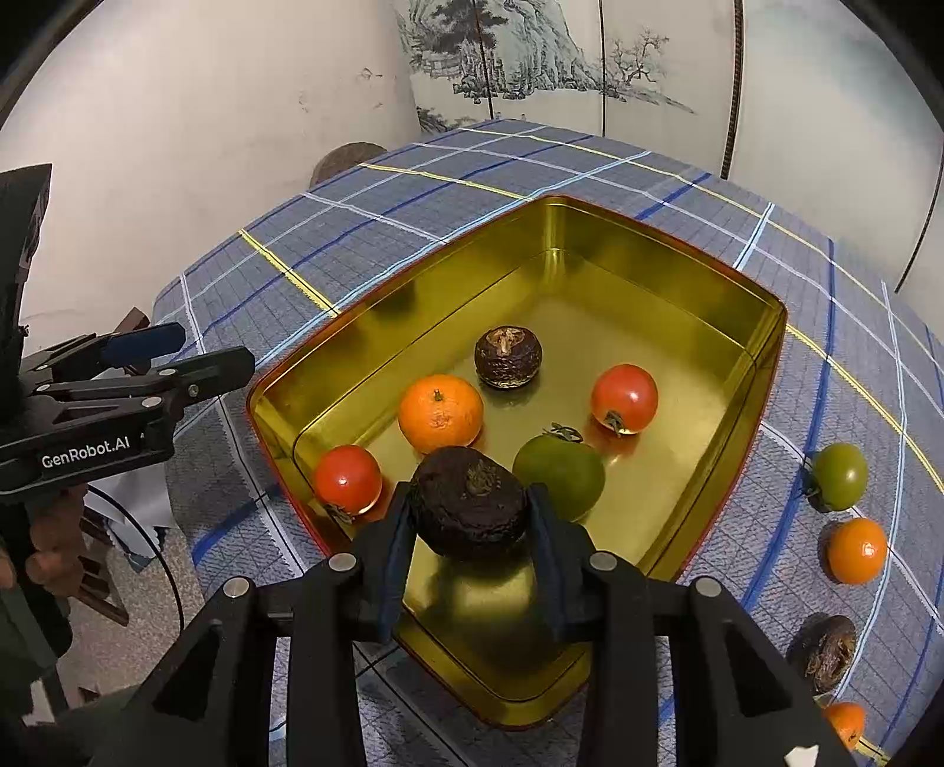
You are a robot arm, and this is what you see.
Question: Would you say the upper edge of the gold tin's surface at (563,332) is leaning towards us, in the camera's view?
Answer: No.

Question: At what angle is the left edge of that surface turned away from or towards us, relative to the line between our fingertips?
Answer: Away from us by 7 degrees.

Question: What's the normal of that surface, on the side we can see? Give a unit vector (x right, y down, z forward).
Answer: (-0.12, -0.59, -0.80)

